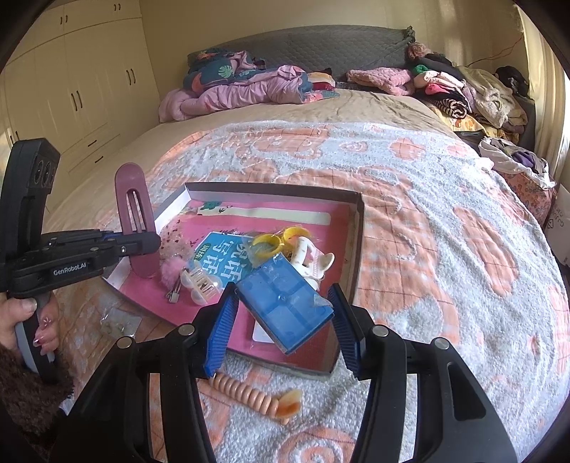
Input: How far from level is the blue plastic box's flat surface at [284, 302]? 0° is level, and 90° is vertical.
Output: 13 degrees
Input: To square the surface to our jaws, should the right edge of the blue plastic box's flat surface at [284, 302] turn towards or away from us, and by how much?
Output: turn it away from us by 2 degrees
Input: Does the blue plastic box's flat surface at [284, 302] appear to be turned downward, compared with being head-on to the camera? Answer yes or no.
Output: no
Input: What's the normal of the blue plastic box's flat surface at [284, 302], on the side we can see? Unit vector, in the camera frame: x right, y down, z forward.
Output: x=-0.02, y=-0.58, z=-0.82
